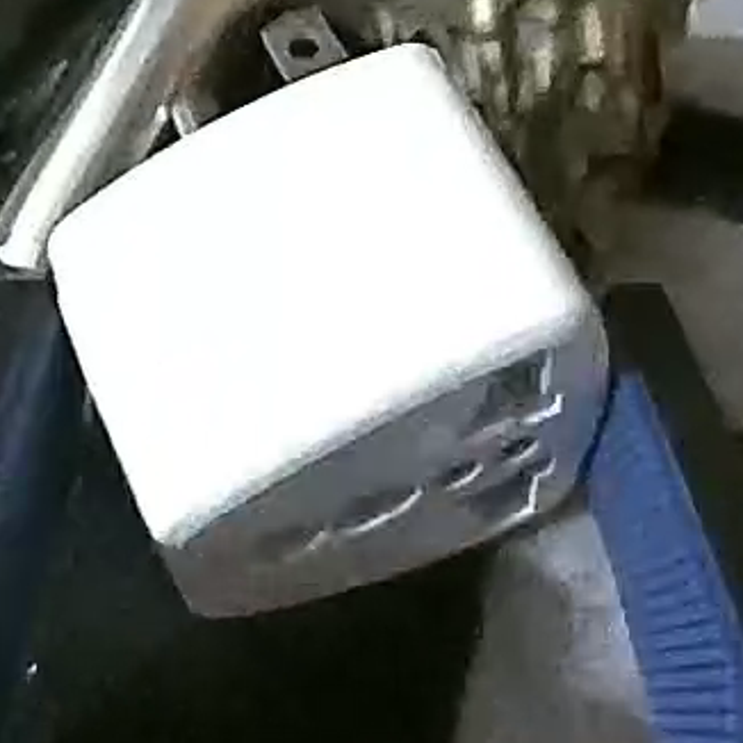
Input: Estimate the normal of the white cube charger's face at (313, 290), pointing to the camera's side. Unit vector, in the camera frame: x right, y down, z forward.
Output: [-0.14, -0.37, -0.92]
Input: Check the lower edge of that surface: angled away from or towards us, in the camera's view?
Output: towards
